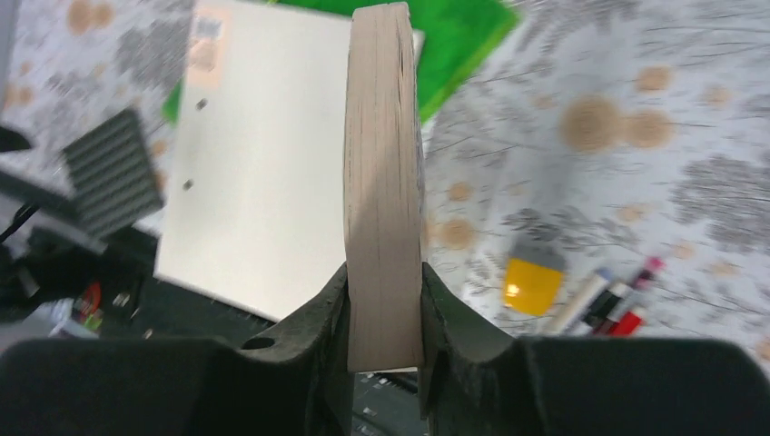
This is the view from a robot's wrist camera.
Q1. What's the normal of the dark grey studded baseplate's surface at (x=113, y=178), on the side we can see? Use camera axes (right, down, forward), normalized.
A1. x=-0.30, y=0.04, z=-0.95

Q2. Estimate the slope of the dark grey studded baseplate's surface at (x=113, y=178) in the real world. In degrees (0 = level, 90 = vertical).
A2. 1 degree

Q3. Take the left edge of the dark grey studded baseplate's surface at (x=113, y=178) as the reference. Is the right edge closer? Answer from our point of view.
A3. yes

